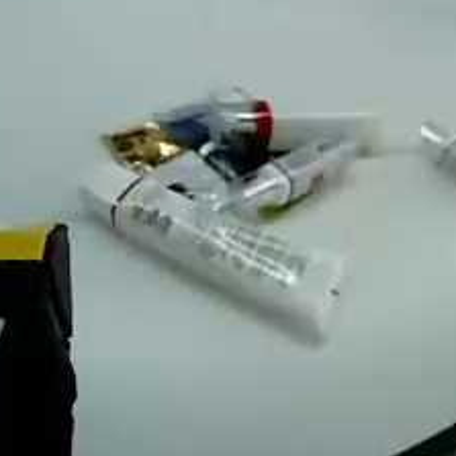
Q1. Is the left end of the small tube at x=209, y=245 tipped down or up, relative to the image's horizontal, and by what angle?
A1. up by 27°

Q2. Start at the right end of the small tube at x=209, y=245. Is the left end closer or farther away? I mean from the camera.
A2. farther away

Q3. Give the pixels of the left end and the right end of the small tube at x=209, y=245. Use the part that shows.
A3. x=88, y=173 and x=337, y=302

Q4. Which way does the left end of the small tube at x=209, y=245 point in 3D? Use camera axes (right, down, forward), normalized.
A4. x=-0.88, y=-0.44, z=0.19

